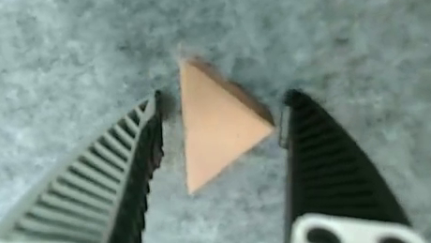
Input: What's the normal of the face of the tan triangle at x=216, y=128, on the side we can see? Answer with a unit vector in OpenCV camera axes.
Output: x=0.00, y=0.57, z=-0.82
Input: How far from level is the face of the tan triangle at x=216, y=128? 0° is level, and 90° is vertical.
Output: 4°.
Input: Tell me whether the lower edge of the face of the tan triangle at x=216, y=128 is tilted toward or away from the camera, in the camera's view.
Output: Away from the camera.
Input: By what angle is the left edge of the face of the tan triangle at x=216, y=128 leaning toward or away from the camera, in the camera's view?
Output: 0°.
